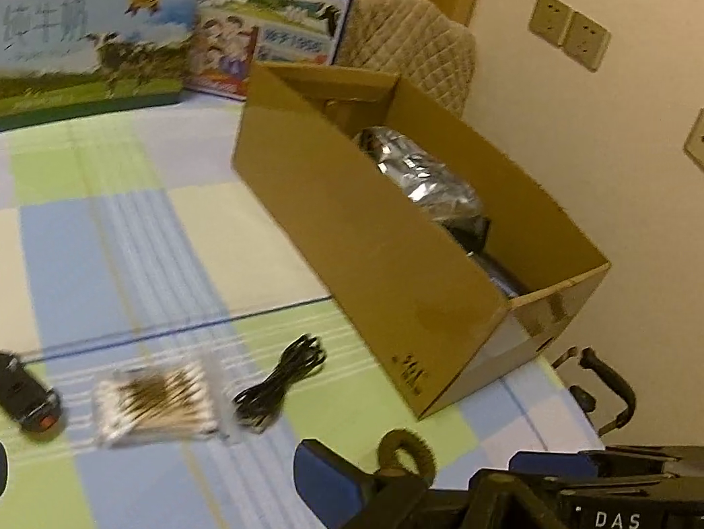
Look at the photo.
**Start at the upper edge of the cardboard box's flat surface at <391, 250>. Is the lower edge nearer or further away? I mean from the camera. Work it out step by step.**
Normal (right, down, forward): [-0.76, 0.18, -0.63]
Result: further away

